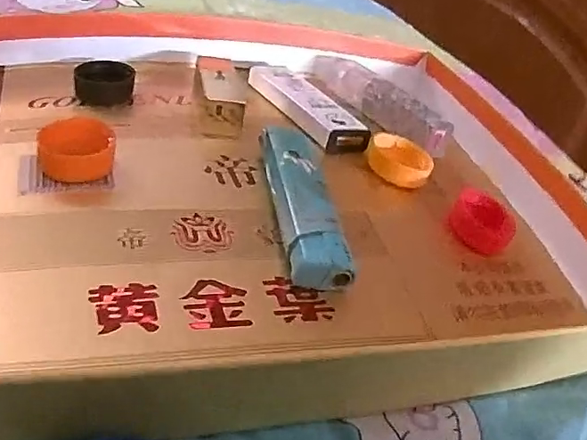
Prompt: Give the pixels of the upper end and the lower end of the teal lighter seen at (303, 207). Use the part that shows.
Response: (279, 124) and (325, 291)

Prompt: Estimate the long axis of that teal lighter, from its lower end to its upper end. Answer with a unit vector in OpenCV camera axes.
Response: x=-0.16, y=-0.67, z=0.73

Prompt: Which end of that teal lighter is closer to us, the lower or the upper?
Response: lower

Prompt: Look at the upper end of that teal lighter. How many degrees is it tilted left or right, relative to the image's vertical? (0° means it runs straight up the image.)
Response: left by 15 degrees

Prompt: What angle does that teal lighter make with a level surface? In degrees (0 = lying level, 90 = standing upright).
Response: 2 degrees

